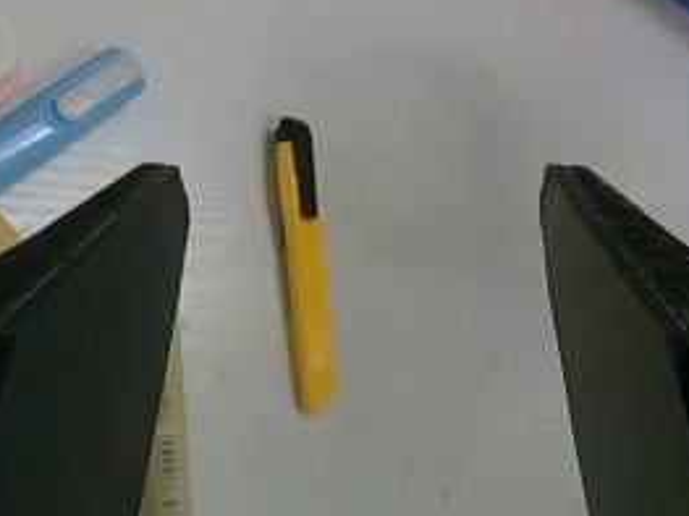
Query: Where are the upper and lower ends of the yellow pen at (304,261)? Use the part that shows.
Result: (290,118) and (319,410)
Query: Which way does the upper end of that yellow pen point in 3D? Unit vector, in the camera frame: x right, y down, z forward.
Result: x=-0.12, y=-0.98, z=0.19
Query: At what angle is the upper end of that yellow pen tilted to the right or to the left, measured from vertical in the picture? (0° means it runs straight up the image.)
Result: Left by 6°.
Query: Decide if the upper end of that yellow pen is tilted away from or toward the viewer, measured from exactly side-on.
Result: Away.
